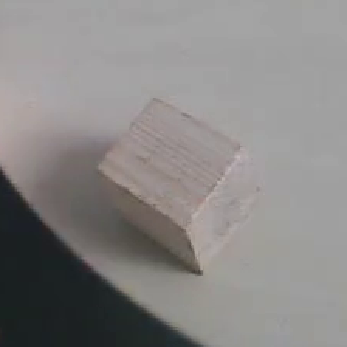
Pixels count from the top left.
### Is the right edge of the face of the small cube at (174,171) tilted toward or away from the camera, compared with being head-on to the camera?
toward

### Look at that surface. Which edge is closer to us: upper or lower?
lower

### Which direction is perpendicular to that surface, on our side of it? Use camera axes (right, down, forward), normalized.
(-0.18, -0.45, -0.87)

